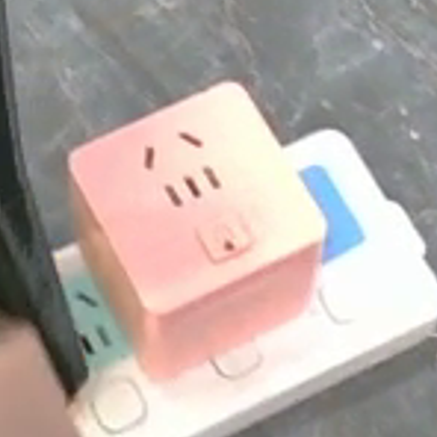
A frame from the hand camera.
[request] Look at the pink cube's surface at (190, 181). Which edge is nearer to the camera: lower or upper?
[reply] the lower edge
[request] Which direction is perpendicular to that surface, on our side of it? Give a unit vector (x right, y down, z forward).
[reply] [0.03, -0.43, -0.90]
